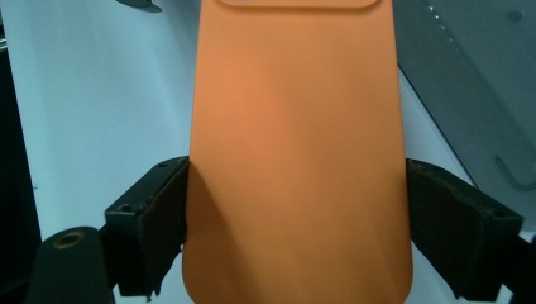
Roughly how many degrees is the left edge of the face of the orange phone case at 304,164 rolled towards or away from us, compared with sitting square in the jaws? 2 degrees away from us
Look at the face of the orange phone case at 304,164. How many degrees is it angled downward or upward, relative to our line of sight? 9 degrees upward
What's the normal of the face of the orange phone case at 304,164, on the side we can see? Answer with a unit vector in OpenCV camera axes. (-0.02, -0.19, -0.98)
